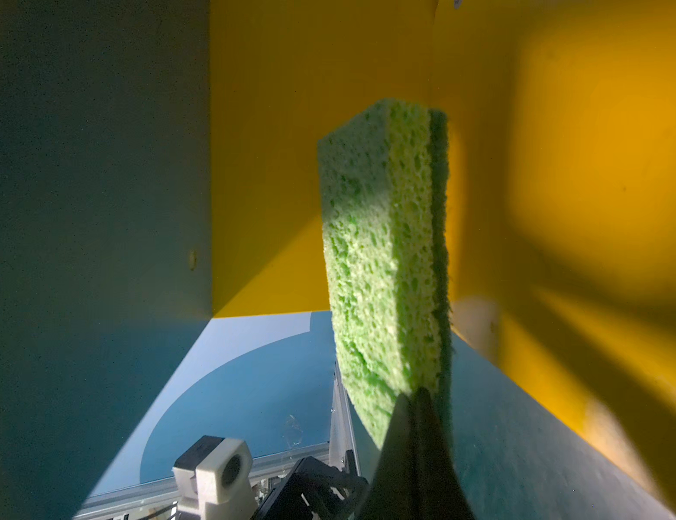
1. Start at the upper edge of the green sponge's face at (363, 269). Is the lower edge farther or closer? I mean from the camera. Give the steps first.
Normal (right, down, forward): (-0.92, 0.11, -0.37)
Result: Farther.
